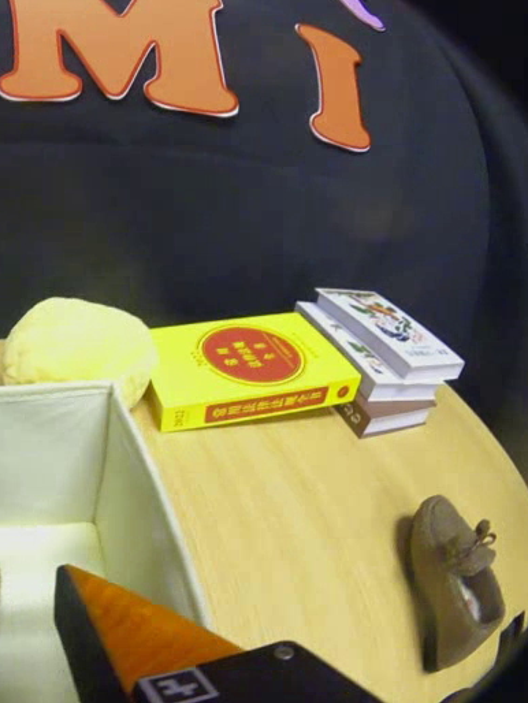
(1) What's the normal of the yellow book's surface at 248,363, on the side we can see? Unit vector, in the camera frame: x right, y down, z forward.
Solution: (0.15, -0.82, -0.55)
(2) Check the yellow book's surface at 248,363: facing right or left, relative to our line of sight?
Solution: right
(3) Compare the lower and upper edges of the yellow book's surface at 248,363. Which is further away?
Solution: upper
